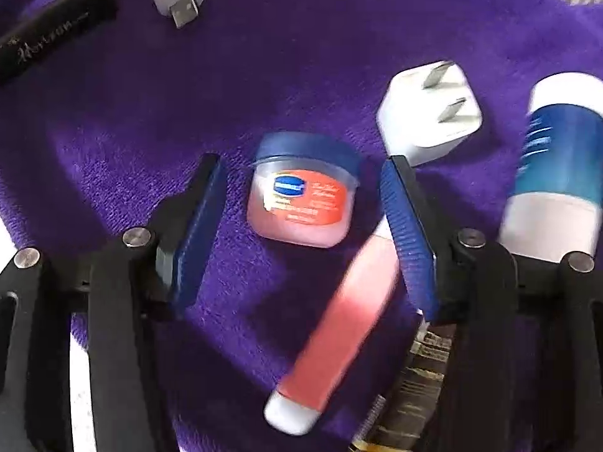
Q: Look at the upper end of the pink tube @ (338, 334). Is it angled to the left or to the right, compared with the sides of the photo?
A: to the right
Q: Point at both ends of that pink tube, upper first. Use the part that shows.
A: (398, 235) and (270, 425)
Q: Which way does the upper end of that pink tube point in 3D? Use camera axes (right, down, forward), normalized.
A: [0.52, -0.85, 0.04]
